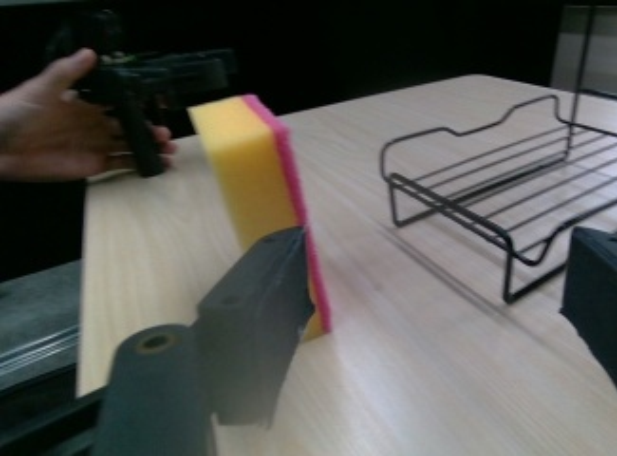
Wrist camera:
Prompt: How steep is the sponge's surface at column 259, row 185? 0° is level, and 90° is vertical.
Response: 88°

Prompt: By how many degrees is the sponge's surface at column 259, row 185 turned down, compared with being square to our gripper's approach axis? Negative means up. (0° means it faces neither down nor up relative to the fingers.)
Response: 9

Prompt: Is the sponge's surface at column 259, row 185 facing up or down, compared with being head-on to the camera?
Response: down

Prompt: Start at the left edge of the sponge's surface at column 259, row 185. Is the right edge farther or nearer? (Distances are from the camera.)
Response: farther

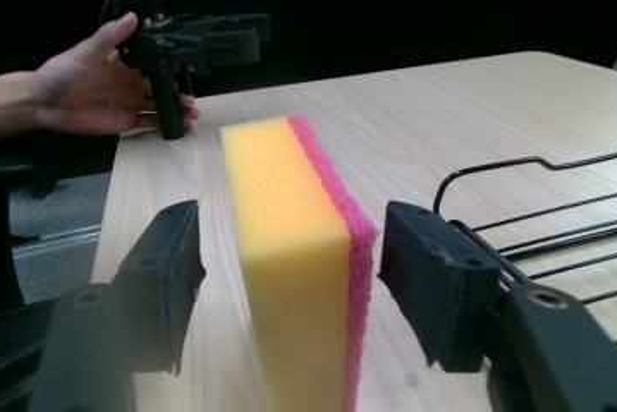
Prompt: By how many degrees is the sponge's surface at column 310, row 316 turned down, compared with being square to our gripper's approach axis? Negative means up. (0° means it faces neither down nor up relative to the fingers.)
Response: 15

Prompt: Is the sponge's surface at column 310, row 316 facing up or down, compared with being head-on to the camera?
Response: down

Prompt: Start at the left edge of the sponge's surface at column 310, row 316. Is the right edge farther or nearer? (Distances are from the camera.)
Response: farther

